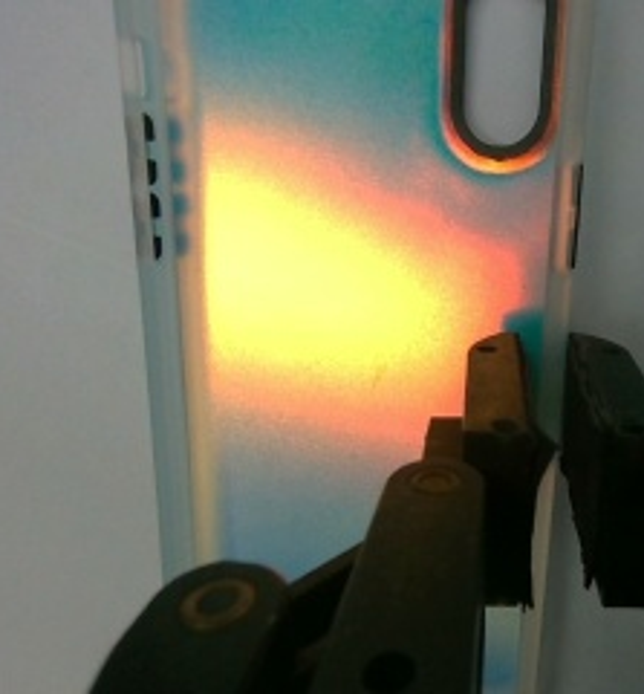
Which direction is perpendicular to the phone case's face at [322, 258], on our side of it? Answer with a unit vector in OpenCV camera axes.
[-0.41, 0.24, -0.88]

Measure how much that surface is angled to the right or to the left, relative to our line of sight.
left by 25 deg

